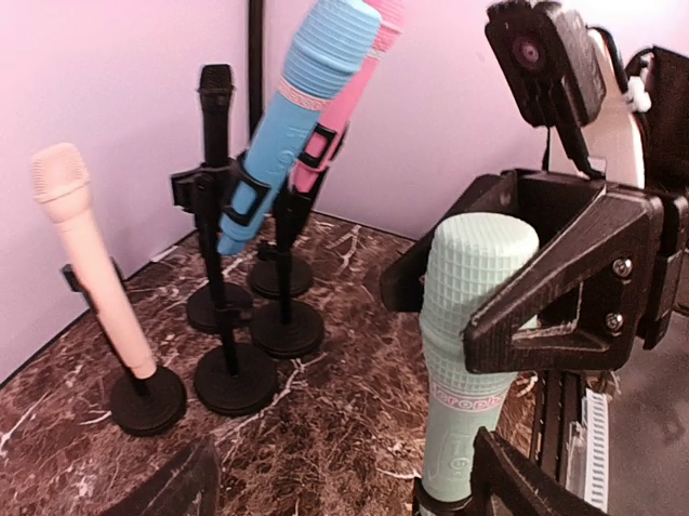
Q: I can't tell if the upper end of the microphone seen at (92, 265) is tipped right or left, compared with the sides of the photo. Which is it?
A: left
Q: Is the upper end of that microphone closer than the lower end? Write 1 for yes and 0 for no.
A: 1
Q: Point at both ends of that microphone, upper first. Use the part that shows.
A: (50, 147) and (149, 376)
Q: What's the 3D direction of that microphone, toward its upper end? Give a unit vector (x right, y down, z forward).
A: x=-0.05, y=-0.84, z=-0.55
